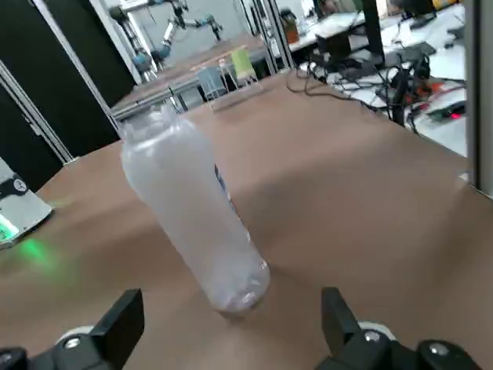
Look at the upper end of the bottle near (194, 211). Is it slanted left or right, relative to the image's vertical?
Left.
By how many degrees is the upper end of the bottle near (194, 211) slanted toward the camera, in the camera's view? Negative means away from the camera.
30
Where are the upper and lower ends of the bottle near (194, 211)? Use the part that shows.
(138, 115) and (251, 307)
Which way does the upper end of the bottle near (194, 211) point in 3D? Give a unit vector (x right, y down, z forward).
[-0.38, -0.81, -0.45]
